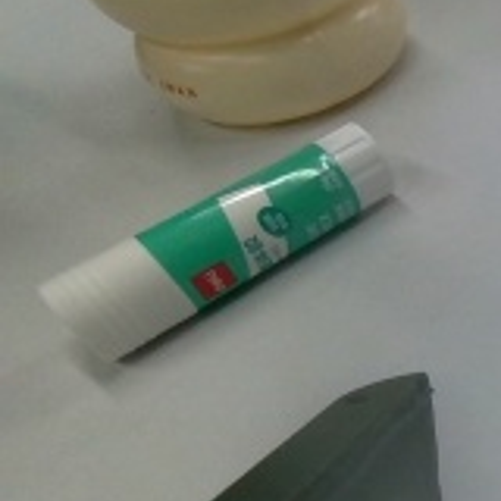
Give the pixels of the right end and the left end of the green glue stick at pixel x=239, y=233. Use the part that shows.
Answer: x=379, y=150 and x=73, y=331
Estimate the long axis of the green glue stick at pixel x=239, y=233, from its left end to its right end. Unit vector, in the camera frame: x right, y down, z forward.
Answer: [0.81, -0.58, 0.12]
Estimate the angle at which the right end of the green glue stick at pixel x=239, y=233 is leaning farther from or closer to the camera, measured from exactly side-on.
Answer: farther by 7°
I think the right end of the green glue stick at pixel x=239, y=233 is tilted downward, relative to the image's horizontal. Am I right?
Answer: no
